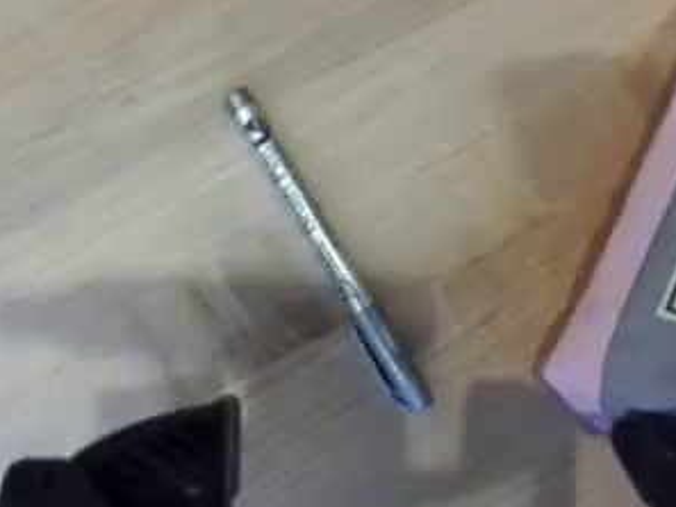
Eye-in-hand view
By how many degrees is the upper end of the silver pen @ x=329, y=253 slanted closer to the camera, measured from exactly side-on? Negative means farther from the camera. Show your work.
Ends: upper x=234, y=90; lower x=421, y=411
Axis, lower to upper (right, down, forward): x=-0.51, y=-0.86, z=0.08
Result: -5

